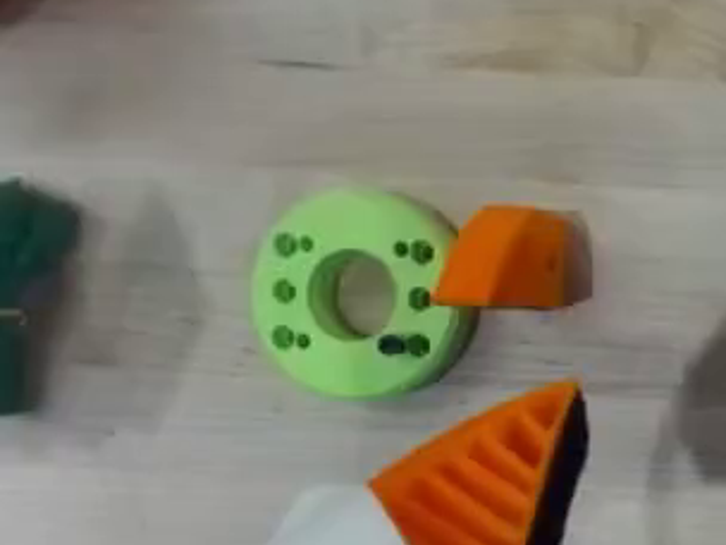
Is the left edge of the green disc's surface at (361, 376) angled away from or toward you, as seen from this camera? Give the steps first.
Normal (right, down, forward): [-0.47, -0.04, -0.88]
Result: away
